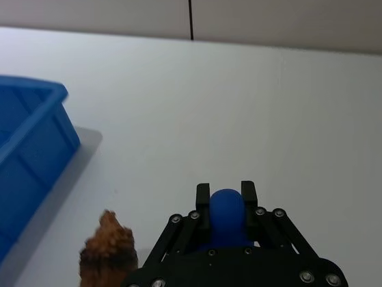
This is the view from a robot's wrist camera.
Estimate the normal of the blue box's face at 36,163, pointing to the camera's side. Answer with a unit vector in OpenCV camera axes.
(0.98, 0.17, -0.13)
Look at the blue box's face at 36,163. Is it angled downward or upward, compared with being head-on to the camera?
Down
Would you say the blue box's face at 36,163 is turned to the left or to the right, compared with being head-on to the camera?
Right
